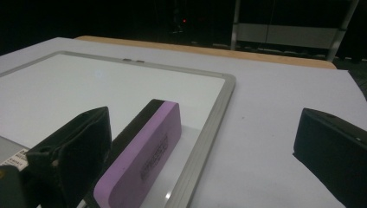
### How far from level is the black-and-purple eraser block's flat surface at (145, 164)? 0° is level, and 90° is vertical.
86 deg

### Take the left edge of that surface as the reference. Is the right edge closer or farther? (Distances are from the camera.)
farther

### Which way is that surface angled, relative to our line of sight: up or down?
down

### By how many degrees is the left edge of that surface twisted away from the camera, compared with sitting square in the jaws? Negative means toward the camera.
-66

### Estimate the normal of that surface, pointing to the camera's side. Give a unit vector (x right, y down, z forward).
x=0.91, y=0.16, z=-0.37

